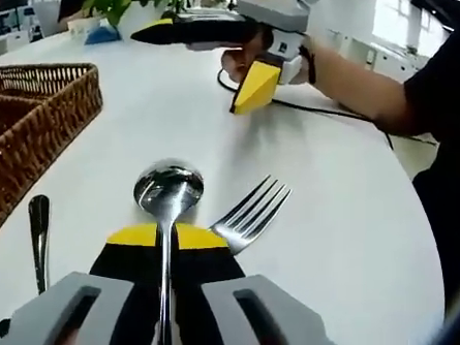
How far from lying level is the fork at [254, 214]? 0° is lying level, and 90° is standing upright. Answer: 2 degrees.
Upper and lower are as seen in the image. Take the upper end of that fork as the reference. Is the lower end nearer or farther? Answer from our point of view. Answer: Nearer.
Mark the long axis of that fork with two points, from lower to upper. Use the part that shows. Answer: [223, 244] and [282, 182]
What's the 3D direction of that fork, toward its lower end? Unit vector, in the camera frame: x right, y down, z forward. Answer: (-0.60, 0.45, -0.66)
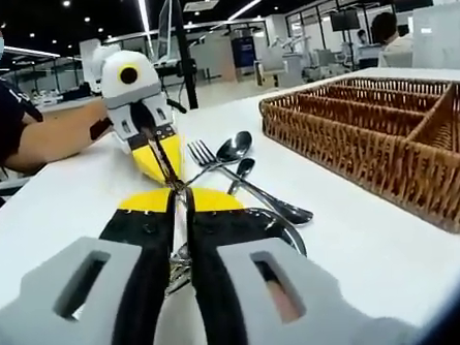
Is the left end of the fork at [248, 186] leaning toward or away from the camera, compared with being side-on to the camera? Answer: Away.
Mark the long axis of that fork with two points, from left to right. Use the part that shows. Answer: [189, 145] and [308, 223]
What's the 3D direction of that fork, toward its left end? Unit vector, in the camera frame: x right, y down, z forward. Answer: (-0.53, -0.37, 0.76)
